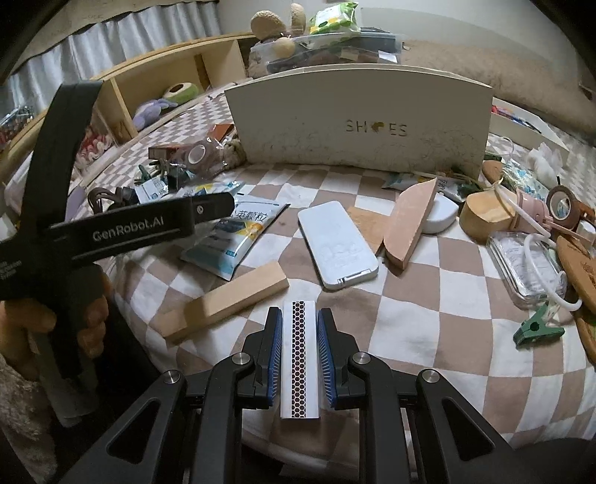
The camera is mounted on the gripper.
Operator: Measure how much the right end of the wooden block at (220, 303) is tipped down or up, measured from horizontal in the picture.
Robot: up by 28°
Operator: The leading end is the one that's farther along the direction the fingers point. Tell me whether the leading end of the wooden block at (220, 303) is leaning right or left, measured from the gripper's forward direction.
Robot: right
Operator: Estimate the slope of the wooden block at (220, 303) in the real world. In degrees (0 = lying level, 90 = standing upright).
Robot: 1°
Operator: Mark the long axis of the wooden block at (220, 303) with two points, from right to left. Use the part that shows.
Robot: (282, 270) and (157, 335)
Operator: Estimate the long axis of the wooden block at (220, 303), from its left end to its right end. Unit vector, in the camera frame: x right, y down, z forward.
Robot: [0.87, -0.45, 0.18]
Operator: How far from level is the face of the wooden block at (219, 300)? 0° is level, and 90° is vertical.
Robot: 1°
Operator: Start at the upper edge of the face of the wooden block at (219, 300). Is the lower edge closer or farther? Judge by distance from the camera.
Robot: closer
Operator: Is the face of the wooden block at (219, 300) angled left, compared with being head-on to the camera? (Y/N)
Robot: Y
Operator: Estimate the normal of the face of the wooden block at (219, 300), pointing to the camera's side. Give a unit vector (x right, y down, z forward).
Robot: [-0.17, -0.63, -0.76]
